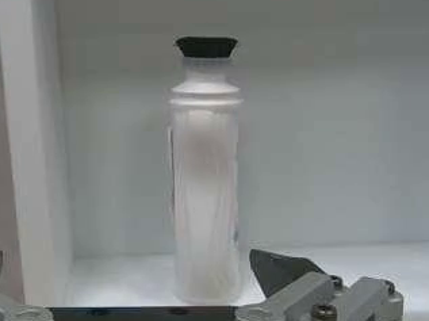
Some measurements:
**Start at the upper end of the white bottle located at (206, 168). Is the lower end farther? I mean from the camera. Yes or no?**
yes

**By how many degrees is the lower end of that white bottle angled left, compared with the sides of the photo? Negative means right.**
0

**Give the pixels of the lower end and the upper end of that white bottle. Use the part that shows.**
(207, 304) and (205, 36)

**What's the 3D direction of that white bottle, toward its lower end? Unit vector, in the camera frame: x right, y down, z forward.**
[0.00, 0.99, 0.14]

